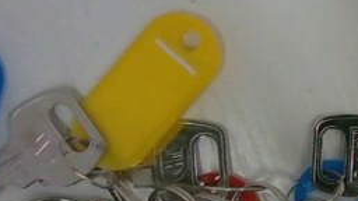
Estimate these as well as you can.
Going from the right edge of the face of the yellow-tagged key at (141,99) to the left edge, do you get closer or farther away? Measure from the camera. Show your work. Normal (right, down, forward): x=-0.32, y=-0.03, z=-0.95
Result: Farther away
